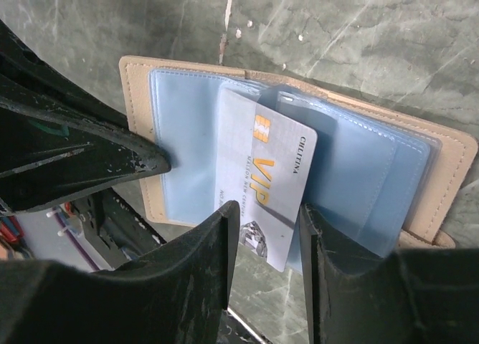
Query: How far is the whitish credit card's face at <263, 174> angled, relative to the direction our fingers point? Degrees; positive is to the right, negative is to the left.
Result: -39
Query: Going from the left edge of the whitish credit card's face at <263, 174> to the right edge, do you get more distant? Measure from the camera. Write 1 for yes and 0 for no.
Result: 0
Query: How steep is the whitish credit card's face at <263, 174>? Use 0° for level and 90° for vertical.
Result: 1 degree
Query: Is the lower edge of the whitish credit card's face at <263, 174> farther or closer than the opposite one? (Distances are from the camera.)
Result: Farther
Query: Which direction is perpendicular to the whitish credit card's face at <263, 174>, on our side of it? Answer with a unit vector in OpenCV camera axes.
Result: [-0.68, 0.35, -0.64]
